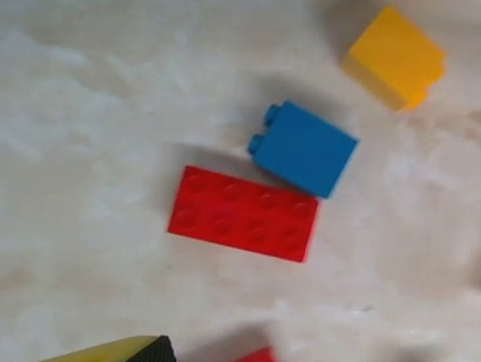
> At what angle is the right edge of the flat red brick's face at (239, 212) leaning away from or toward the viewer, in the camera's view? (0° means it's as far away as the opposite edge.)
toward the viewer by 1 deg
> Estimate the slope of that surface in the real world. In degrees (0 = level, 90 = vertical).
2 deg
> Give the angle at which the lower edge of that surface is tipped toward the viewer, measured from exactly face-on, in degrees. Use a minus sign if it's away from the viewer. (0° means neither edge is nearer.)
-3
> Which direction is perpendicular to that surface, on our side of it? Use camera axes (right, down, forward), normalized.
(-0.02, 0.00, -1.00)
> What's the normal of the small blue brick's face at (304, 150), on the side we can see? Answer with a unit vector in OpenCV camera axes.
(-0.05, -0.02, -1.00)
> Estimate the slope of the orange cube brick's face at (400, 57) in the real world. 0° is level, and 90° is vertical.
1 deg
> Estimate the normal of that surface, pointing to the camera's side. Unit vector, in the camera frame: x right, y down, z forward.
(-0.06, -0.01, -1.00)
